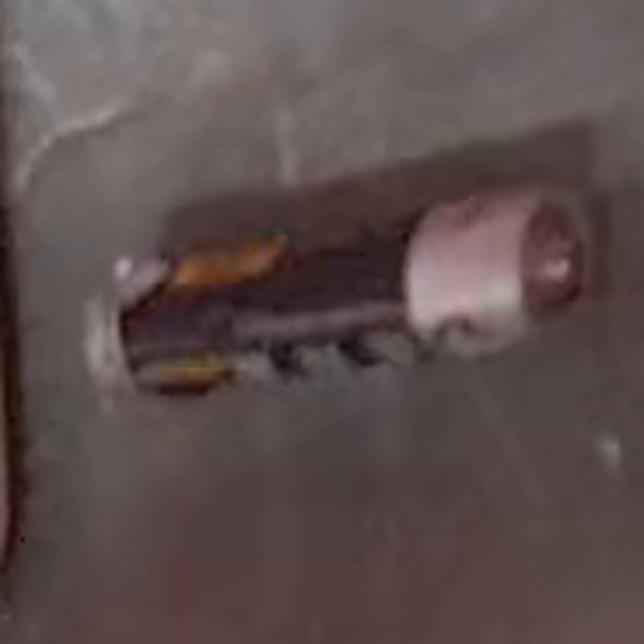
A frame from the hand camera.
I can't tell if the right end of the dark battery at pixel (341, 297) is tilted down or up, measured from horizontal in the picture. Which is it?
up
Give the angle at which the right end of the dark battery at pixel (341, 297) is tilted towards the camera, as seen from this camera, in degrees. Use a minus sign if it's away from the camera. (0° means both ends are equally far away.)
39
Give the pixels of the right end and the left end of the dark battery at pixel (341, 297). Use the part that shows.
(590, 256) and (104, 336)
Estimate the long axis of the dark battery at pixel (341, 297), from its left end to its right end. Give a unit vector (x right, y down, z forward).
[0.77, -0.07, -0.63]
